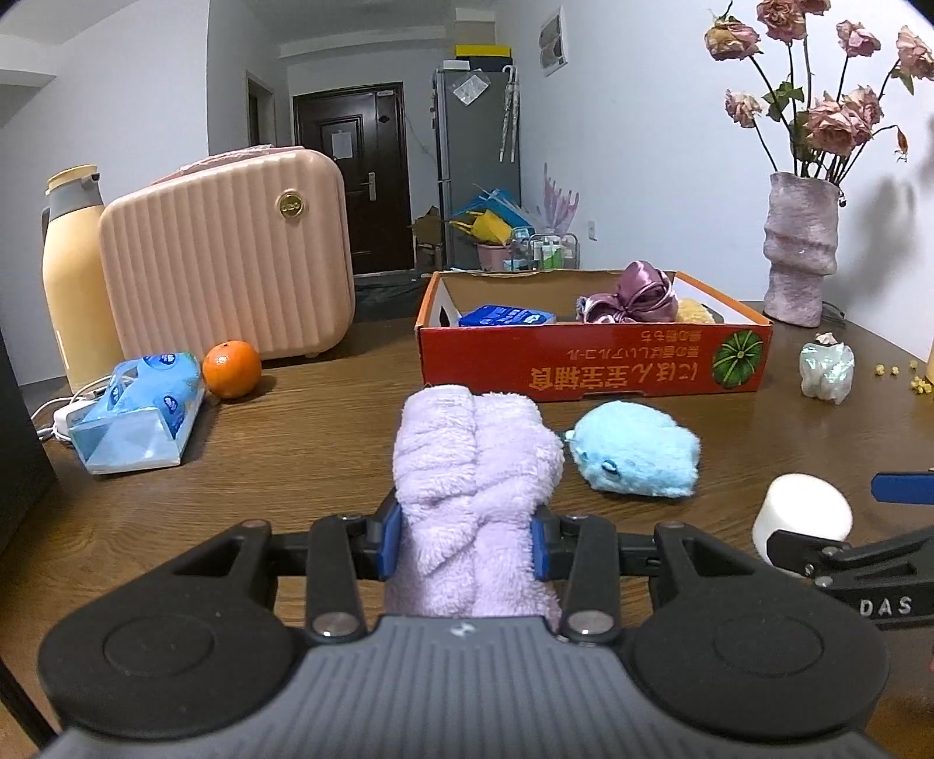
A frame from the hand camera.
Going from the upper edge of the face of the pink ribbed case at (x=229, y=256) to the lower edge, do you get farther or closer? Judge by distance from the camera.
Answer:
farther
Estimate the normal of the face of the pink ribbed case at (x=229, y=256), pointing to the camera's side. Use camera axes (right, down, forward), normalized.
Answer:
x=0.19, y=0.41, z=-0.89
